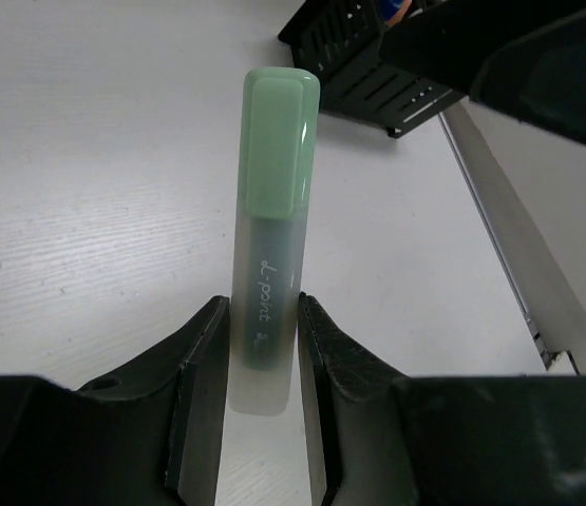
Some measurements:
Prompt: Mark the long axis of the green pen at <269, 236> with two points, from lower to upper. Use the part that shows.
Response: <257, 398> and <282, 68>

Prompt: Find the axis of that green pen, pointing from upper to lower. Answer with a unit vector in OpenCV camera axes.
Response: [-0.09, 0.97, 0.24]

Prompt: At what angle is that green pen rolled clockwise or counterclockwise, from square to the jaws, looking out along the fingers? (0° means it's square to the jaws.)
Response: clockwise by 6 degrees

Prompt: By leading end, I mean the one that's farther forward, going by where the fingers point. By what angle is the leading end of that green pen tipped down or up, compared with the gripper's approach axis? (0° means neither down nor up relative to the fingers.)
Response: up by 54 degrees

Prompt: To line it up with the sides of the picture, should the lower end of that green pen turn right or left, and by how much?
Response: turn it right by 4 degrees

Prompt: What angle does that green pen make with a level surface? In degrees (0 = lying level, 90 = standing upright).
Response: 31 degrees

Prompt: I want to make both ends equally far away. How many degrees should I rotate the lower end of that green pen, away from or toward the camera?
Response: turn it toward the camera by 14 degrees

